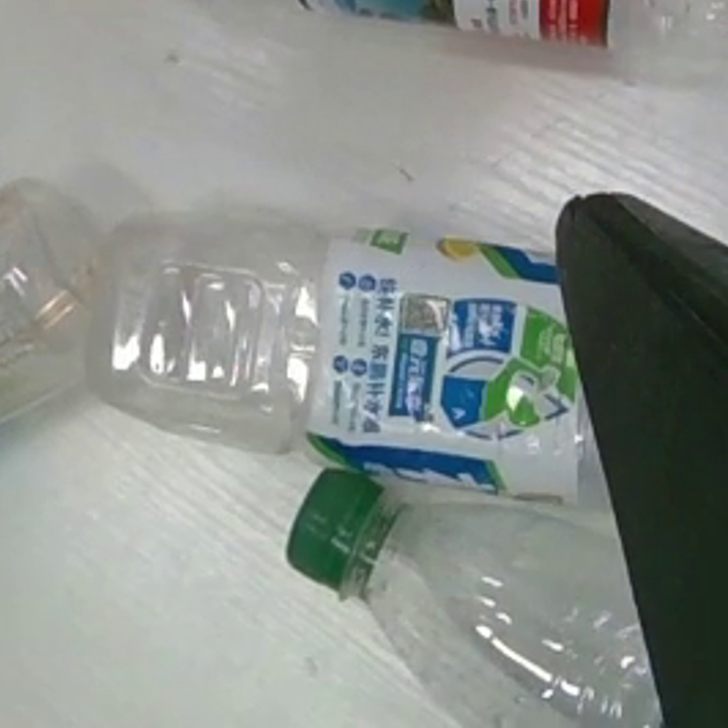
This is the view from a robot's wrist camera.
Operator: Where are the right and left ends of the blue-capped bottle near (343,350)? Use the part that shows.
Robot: (619,396) and (80,306)
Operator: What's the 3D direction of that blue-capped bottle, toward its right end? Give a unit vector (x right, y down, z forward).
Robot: x=0.95, y=0.15, z=-0.26
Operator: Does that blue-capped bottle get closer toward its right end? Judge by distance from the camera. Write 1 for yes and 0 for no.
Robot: 1
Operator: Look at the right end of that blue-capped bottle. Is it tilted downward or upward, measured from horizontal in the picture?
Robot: Downward.
